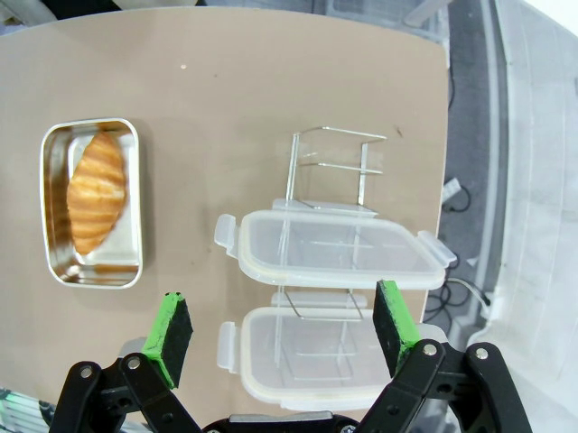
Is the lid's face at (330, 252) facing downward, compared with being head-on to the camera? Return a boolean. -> False
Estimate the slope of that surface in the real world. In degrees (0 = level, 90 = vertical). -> 77 degrees
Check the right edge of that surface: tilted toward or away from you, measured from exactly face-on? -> Away
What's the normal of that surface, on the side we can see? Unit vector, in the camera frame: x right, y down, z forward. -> (0.12, -0.93, -0.34)
